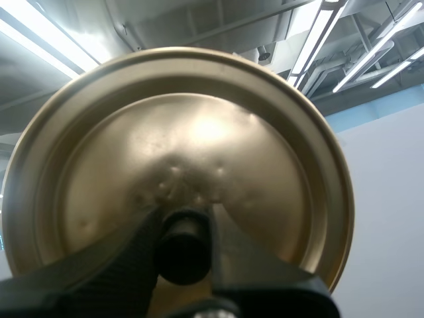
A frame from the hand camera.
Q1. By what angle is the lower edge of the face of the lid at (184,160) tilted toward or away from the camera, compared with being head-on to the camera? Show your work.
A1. Normal (right, down, forward): (0.01, 0.07, -1.00)
Result: 5° away from the camera

